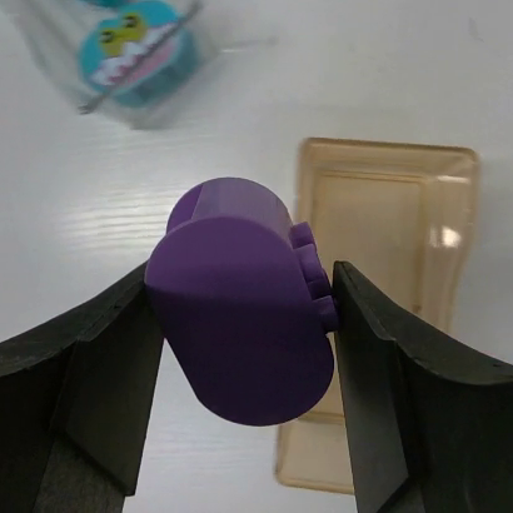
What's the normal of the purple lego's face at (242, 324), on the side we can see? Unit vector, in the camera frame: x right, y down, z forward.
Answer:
(-0.09, 0.40, -0.91)
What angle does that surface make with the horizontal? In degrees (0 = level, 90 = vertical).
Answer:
20°
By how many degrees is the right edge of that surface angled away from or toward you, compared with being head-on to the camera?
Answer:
7° toward
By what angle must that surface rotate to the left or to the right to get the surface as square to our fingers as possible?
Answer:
turn it 4° right
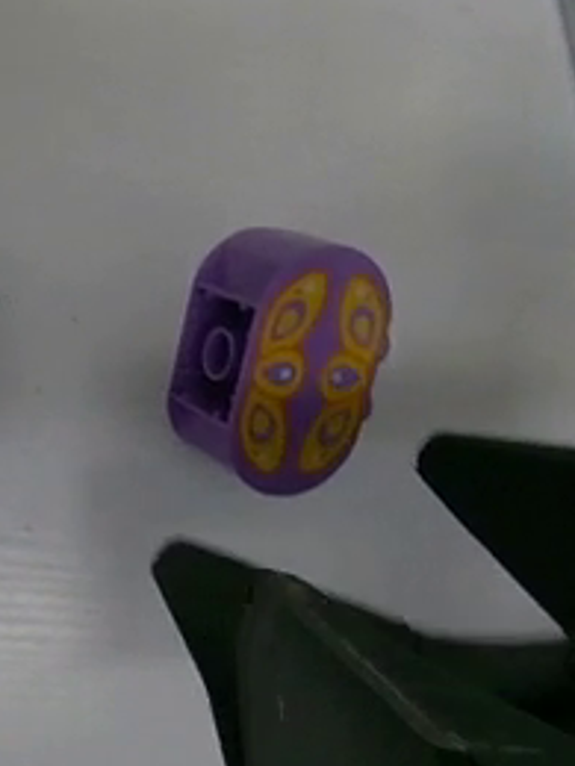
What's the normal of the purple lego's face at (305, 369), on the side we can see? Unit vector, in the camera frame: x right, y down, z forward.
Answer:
(0.54, 0.26, -0.80)
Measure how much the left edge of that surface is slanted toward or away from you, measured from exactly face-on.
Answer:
34° toward
